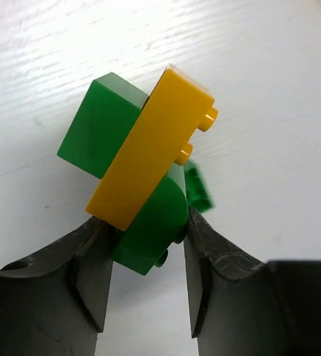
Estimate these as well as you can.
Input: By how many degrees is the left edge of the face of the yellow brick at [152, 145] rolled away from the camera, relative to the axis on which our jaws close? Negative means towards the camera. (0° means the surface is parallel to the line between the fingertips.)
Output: -1
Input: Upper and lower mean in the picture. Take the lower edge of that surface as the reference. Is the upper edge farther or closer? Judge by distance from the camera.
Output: closer
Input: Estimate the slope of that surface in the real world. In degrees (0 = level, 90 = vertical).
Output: 14°
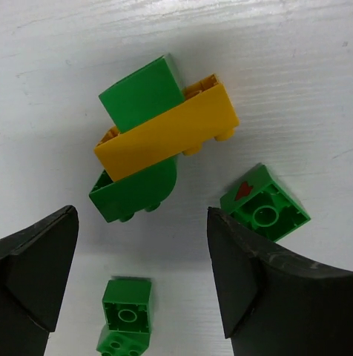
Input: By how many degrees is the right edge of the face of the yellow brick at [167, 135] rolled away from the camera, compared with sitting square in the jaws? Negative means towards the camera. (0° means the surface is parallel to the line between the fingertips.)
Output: -6
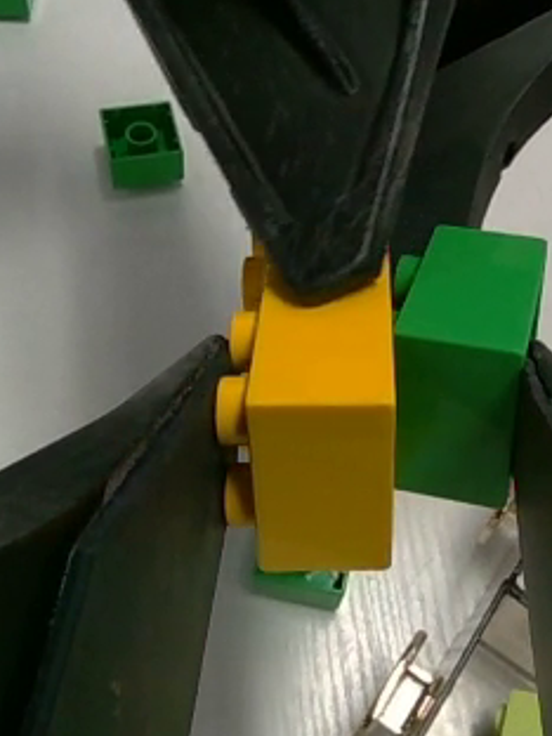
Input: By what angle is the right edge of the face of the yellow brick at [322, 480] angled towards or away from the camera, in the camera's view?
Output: 1° towards
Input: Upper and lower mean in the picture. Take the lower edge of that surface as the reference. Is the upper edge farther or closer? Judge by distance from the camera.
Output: closer
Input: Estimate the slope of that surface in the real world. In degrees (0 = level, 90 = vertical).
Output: 69°
